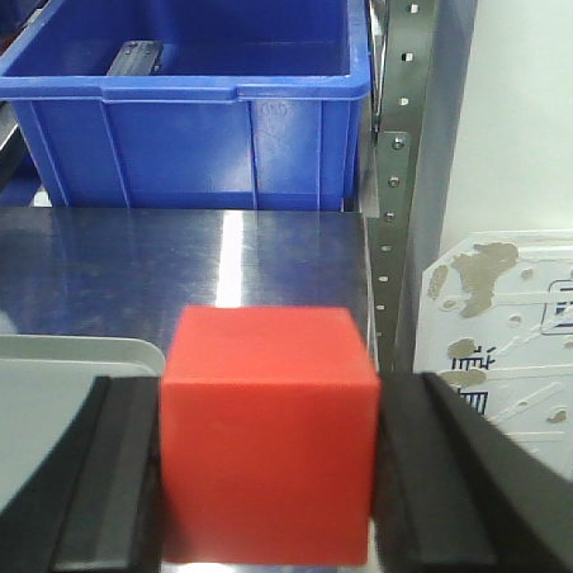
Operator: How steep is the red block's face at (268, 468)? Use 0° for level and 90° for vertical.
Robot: 80°
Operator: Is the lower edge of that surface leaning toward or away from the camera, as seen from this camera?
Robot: away
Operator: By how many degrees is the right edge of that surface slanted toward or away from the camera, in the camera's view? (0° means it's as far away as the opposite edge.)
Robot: 5° away
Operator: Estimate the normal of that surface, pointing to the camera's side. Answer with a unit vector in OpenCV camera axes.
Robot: (0.09, 0.46, -0.88)
